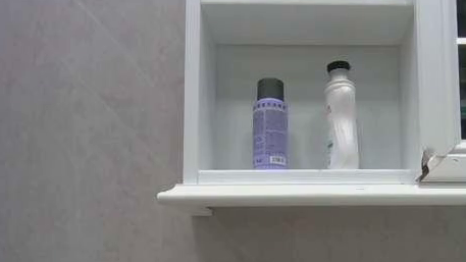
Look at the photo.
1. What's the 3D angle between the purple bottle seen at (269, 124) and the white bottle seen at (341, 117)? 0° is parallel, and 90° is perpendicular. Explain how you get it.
Ends: lower (269, 169); upper (270, 78)
Axis, upper to lower (right, down, forward): (-0.05, 0.93, -0.37)
Other ends: upper (337, 61); lower (345, 169)
Other axis, lower to upper: (-0.02, -0.93, 0.37)
Result: 4 degrees.
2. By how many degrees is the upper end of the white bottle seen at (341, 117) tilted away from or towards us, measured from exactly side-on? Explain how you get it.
Ends: upper (337, 61); lower (345, 169)
Axis, lower to upper (right, down, forward): (-0.02, -0.93, 0.37)
Result: Away by 23 degrees.
